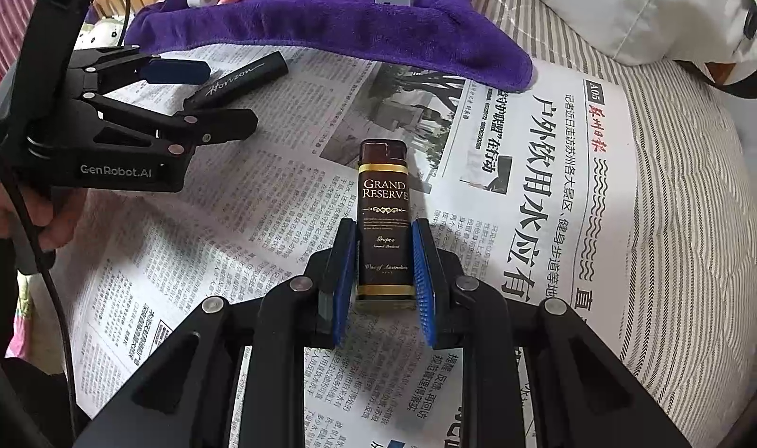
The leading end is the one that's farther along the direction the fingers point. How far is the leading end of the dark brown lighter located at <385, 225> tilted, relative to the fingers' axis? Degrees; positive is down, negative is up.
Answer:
-42
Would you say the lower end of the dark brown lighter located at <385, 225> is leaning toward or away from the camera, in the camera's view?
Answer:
toward the camera
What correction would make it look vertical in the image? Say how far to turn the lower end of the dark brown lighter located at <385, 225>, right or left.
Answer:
turn it left by 1°
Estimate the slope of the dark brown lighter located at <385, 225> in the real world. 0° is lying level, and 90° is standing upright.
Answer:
0°
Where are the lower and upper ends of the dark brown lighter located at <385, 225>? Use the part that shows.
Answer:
<386, 310> and <384, 139>
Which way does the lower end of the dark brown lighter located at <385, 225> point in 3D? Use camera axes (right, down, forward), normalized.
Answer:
[0.00, 0.94, -0.34]
